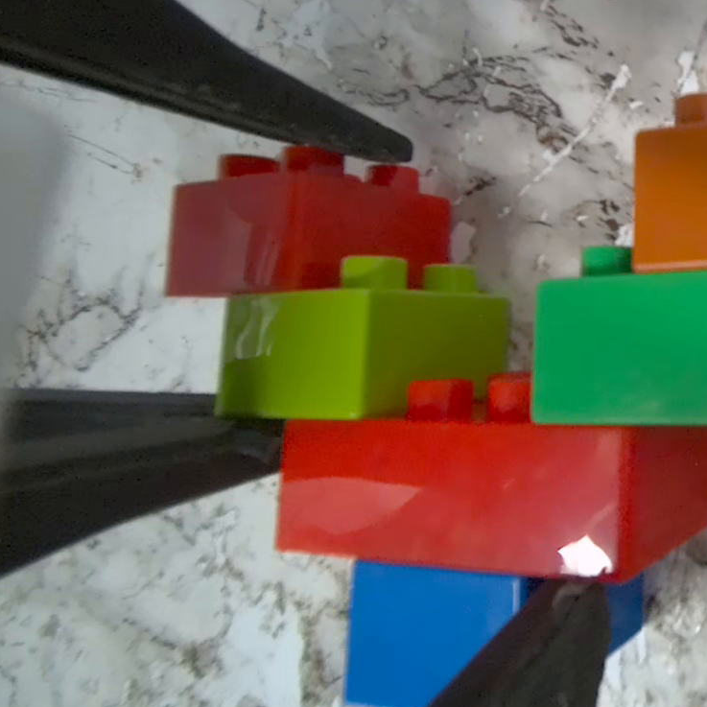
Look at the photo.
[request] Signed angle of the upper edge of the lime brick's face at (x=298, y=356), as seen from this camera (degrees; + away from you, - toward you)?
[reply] -1
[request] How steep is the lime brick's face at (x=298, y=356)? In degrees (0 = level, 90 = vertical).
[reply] 2°
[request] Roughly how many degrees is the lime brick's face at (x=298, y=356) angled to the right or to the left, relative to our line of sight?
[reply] 55° left
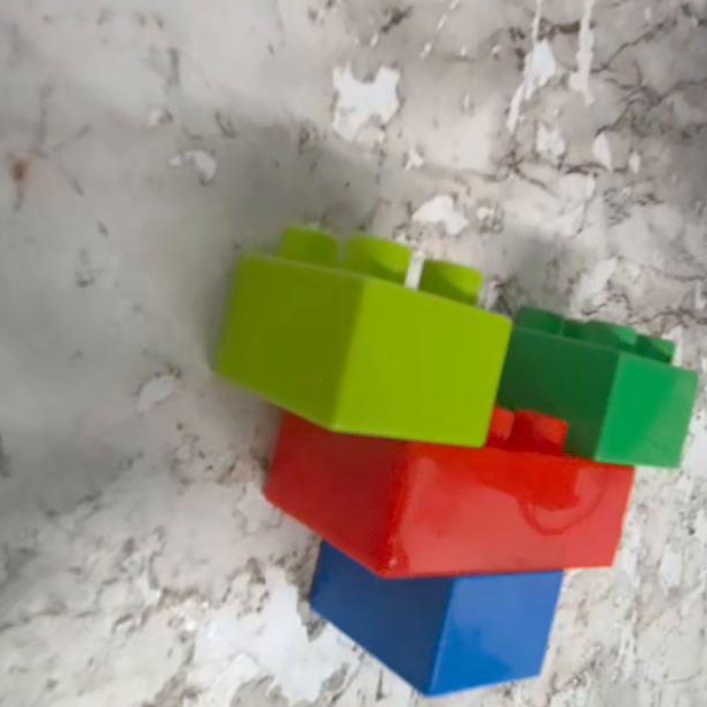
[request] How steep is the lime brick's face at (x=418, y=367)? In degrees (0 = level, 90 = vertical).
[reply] 3°
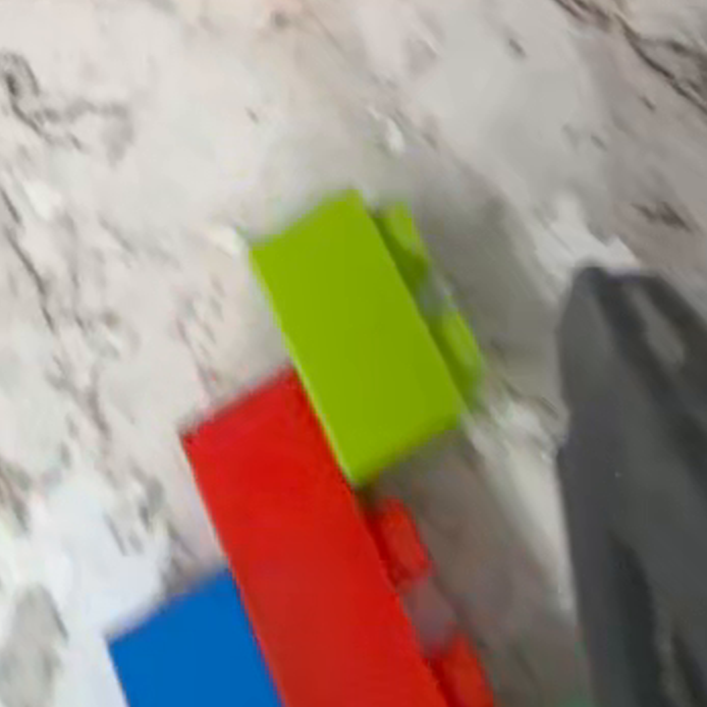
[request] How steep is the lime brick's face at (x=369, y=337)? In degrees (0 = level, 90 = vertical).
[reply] 3°
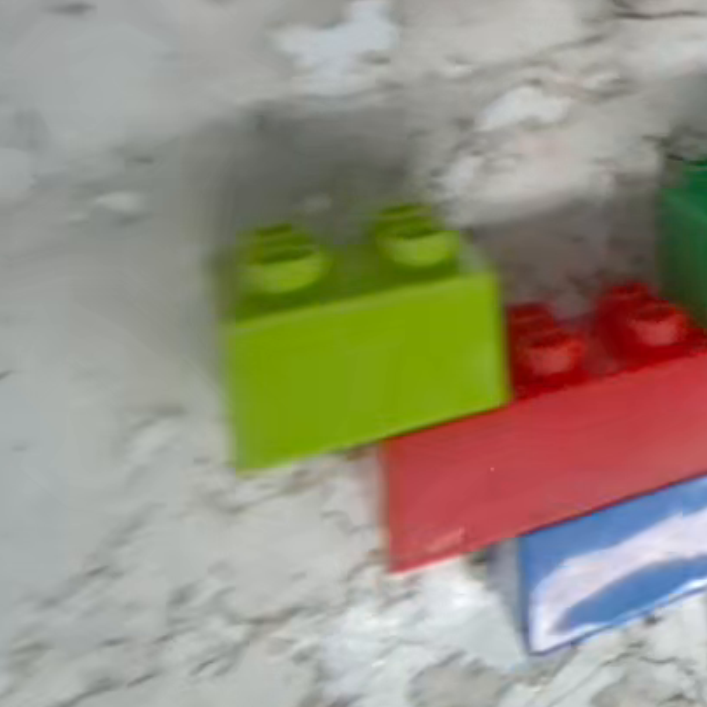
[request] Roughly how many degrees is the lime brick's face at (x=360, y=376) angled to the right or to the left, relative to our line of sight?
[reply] 9° right
